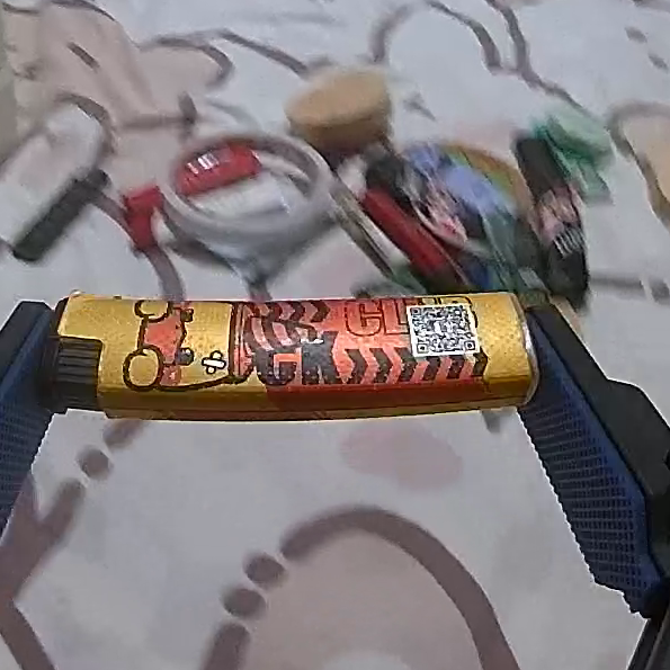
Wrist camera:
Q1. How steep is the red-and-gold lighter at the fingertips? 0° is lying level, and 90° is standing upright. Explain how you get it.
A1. Ends: right [536, 348]; left [39, 356]
Axis, left to right (right, down, forward): (1.00, -0.03, 0.07)
Up: (0.04, -0.65, -0.76)
Result: 0°

